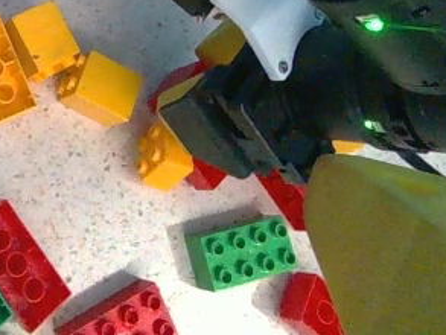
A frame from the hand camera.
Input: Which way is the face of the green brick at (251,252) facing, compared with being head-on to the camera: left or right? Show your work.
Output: Normal (right, down, forward): [0.53, -0.17, -0.83]
Result: Right
